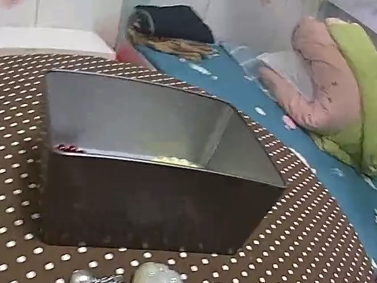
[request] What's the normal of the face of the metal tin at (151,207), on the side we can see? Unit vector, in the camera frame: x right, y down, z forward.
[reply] [0.31, 0.60, -0.74]
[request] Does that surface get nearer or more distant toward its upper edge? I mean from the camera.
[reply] nearer
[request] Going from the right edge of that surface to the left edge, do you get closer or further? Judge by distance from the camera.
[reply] closer
